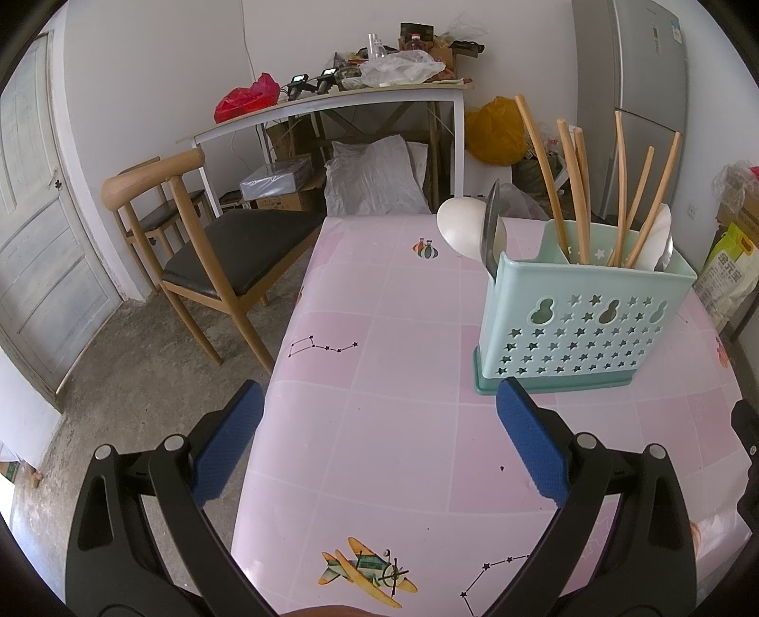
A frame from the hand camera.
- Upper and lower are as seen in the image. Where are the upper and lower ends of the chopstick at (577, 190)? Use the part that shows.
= (560, 118) and (585, 264)
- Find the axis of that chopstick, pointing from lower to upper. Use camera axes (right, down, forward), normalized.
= [-0.54, -0.55, -0.64]
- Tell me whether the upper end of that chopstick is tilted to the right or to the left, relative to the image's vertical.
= to the left
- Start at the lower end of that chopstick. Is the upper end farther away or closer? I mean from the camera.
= closer
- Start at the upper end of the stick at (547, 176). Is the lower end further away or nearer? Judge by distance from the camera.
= further away
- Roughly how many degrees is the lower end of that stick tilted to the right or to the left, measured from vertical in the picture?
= 16 degrees to the right
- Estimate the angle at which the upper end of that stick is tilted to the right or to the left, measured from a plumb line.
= 24 degrees to the left
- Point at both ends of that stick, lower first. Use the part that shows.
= (566, 261) and (518, 95)
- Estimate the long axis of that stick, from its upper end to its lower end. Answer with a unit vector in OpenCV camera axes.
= [0.41, 0.81, 0.41]
